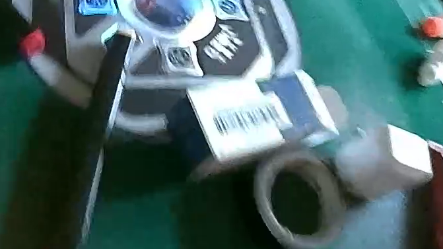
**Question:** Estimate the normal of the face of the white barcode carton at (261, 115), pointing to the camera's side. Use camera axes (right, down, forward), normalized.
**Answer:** [0.40, -0.42, -0.82]

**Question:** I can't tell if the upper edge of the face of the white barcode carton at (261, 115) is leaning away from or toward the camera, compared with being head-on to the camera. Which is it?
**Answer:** away from the camera

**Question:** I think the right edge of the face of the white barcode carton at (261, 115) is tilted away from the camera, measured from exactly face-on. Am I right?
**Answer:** yes

